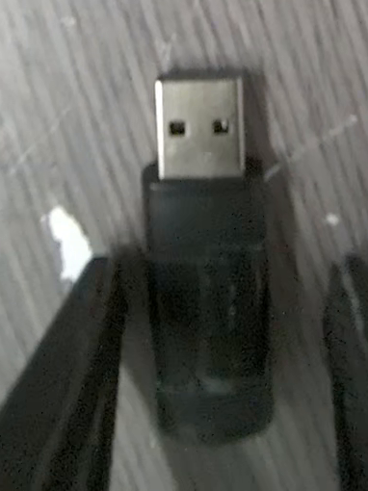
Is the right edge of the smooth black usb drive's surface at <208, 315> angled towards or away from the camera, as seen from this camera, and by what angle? towards by 2°
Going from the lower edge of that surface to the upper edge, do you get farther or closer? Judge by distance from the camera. closer
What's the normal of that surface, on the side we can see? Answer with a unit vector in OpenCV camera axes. [-0.07, 0.42, -0.90]
